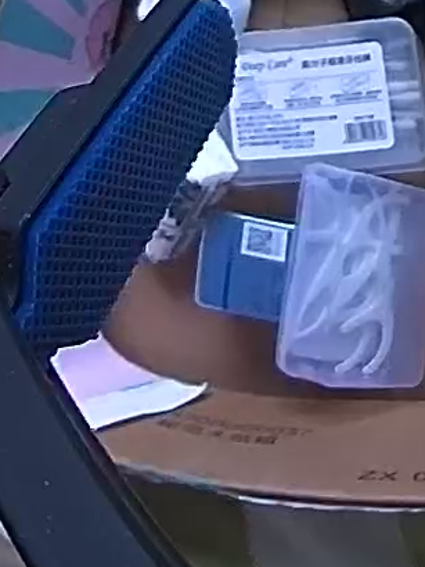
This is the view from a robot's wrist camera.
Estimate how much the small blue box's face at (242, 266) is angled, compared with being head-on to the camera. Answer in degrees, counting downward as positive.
2
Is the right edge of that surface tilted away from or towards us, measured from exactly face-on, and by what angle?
Towards us by 17°
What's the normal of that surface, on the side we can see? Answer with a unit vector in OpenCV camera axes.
(-0.33, 0.06, -0.94)
